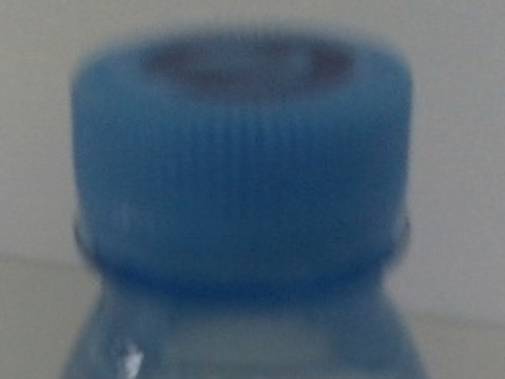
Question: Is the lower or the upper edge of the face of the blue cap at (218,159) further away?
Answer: lower

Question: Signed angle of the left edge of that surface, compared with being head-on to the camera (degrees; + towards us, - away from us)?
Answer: -17

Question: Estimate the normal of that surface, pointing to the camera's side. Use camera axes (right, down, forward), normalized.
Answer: x=-0.25, y=0.31, z=-0.92

